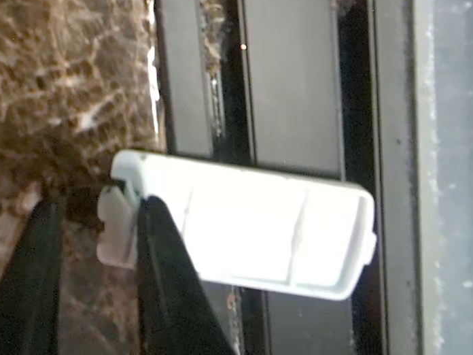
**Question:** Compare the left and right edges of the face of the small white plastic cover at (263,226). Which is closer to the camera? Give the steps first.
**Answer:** Normal (right, down, forward): x=0.33, y=0.45, z=-0.83
Result: the left edge

